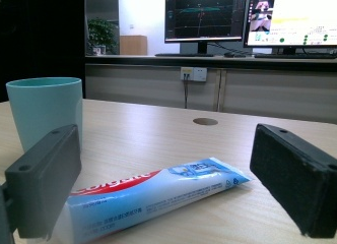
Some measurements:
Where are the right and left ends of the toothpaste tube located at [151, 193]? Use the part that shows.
[242, 163] and [53, 225]
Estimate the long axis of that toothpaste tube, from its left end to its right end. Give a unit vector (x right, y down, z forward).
[0.78, -0.09, 0.62]
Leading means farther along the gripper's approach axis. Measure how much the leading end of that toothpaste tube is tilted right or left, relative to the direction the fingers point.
57° right
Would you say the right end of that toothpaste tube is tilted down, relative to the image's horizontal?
no
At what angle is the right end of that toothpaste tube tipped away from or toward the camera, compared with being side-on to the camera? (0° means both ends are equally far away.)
37° away from the camera
